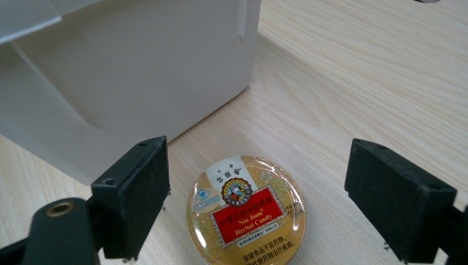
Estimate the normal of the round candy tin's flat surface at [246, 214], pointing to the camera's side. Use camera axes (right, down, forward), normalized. (-0.03, -0.55, -0.84)
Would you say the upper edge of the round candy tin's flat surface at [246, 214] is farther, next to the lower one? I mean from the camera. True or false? true
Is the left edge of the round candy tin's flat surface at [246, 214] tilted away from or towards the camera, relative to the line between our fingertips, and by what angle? 2° away from the camera
